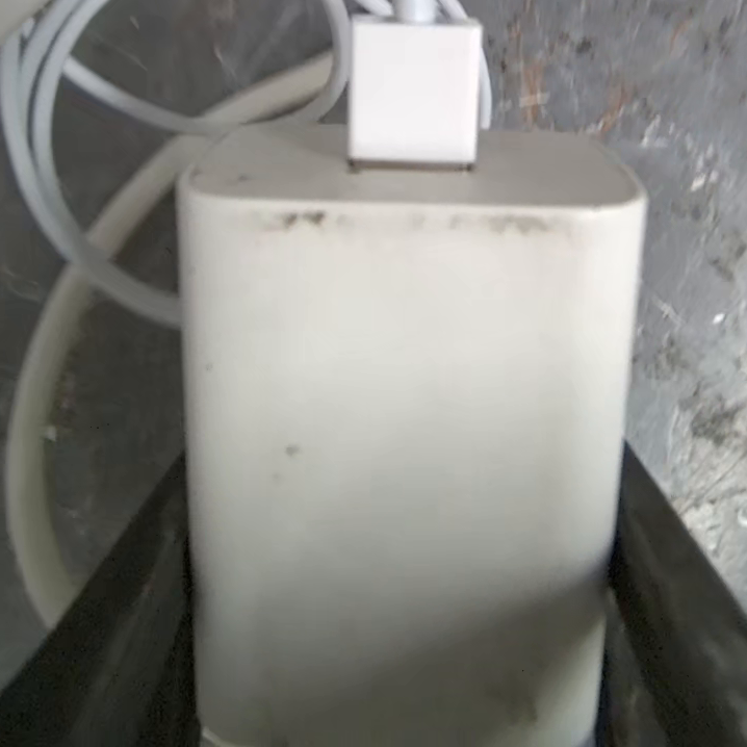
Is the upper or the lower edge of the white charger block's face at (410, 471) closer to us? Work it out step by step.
Normal (right, down, forward): [-0.04, 0.50, -0.87]
Result: the upper edge
